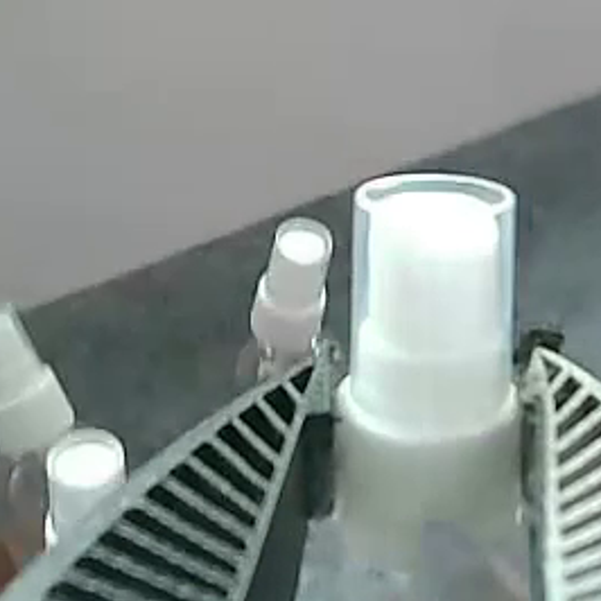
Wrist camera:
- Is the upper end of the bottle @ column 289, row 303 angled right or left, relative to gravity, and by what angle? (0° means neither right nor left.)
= Right by 14°
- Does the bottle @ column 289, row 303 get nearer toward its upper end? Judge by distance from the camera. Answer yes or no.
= Yes
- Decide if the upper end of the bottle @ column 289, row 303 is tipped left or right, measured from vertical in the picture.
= Right
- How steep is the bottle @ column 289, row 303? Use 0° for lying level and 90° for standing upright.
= 75°
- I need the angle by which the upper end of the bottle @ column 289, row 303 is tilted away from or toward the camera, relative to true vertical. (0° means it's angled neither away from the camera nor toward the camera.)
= Toward the camera by 3°
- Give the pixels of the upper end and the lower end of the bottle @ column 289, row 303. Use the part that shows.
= column 308, row 219 and column 270, row 389
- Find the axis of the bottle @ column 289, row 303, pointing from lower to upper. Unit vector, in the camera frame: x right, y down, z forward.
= (0.16, -0.73, -0.66)
